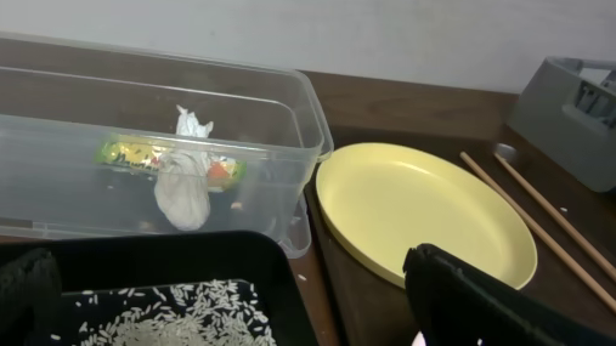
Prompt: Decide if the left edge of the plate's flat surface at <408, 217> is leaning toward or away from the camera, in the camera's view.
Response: Toward

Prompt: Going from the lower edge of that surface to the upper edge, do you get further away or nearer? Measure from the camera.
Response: Further away

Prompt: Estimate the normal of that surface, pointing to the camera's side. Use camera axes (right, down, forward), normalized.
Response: x=0.24, y=-0.77, z=-0.59

